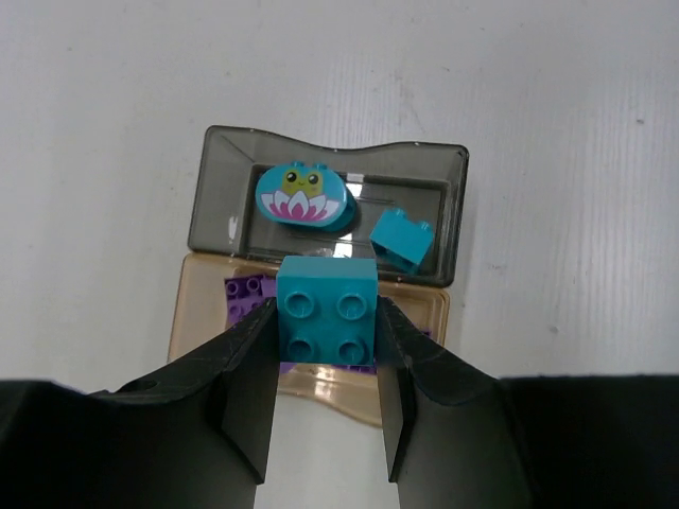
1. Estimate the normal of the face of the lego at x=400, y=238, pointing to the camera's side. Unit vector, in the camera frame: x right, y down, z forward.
[-0.20, -0.14, -0.97]
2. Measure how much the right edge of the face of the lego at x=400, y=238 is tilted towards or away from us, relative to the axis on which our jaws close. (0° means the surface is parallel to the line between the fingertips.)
11 degrees towards us
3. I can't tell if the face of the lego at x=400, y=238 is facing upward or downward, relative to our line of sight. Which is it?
Upward
